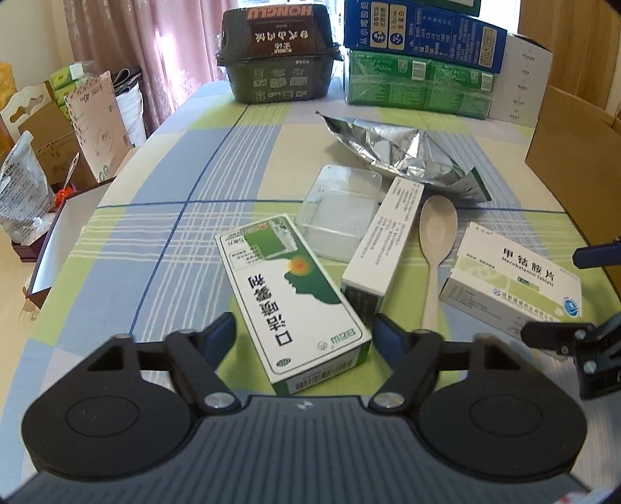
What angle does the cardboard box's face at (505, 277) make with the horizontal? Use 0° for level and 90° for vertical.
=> 2 degrees
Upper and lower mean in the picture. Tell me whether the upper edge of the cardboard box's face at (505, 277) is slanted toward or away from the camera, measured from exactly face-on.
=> away
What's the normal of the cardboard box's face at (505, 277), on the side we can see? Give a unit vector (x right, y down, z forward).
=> (-0.02, -0.68, -0.73)
